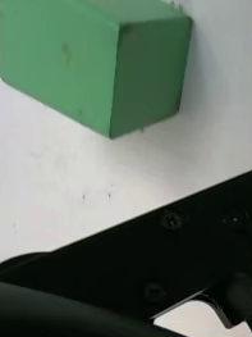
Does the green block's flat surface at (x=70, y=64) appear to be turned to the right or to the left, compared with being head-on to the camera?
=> to the left
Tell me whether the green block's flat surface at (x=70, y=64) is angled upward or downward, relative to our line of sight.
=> downward
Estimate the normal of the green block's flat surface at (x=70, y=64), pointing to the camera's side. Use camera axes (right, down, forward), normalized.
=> x=-0.55, y=0.39, z=-0.74
